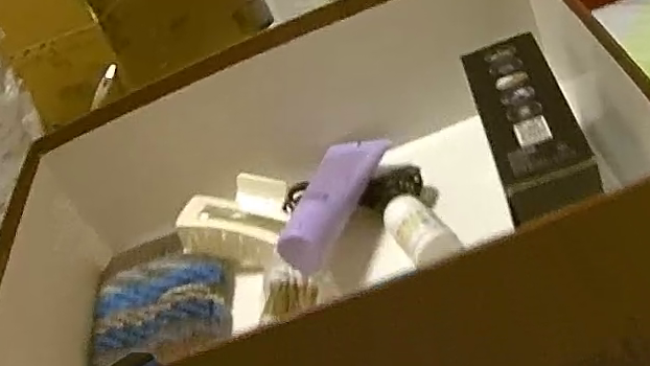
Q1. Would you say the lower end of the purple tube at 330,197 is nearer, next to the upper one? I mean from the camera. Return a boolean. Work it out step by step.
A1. Ends: lower 290,265; upper 371,130
Axis, upper to lower (right, down, forward): x=-0.37, y=0.58, z=-0.73
Result: true

